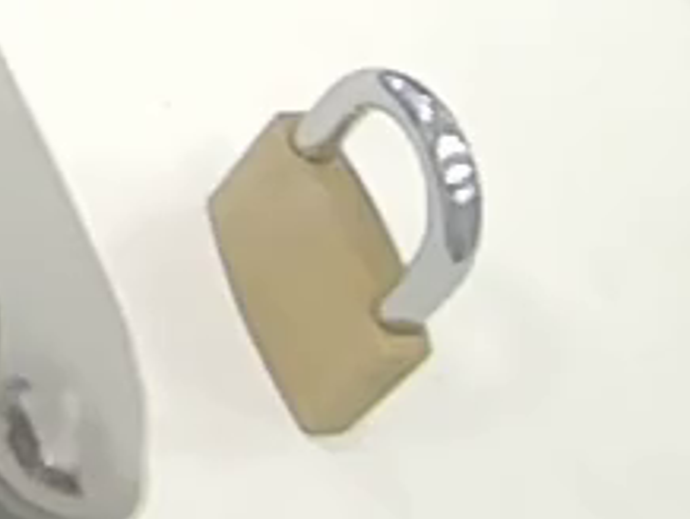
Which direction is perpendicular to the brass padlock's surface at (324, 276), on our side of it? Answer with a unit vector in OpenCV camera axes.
x=-0.76, y=0.14, z=-0.63
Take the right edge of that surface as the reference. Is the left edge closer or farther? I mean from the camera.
farther
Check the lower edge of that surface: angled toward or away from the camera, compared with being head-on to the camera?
away
